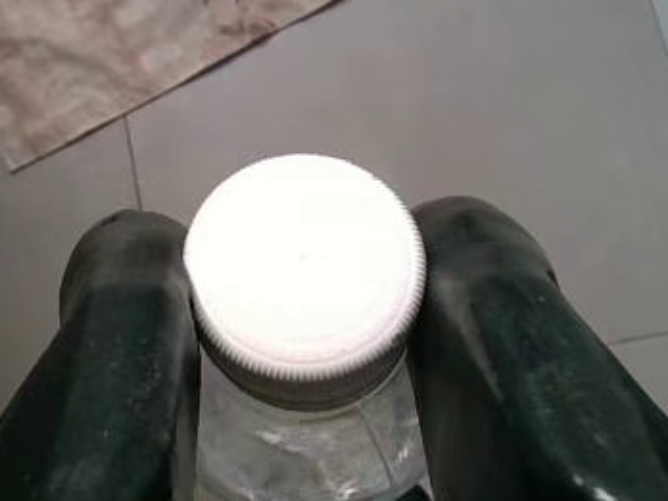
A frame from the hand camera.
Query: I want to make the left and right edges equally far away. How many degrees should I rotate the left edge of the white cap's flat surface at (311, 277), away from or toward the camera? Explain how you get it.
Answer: Normal (right, down, forward): [0.07, -0.52, -0.85]
Result: Turn it 3° away from the camera.
